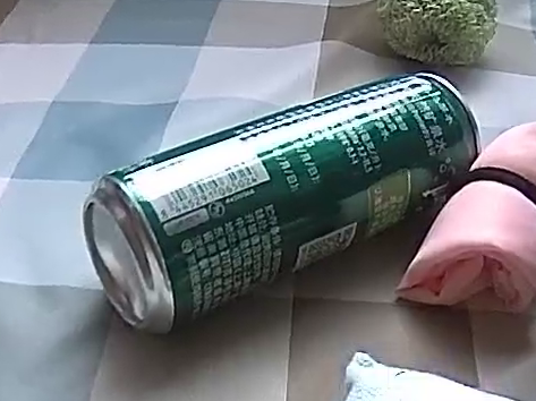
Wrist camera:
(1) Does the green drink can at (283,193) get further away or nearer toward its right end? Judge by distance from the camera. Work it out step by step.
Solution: Ends: right (471,111); left (100,284)
Axis, left to right (right, down, forward): x=0.80, y=-0.37, z=0.46
Result: further away
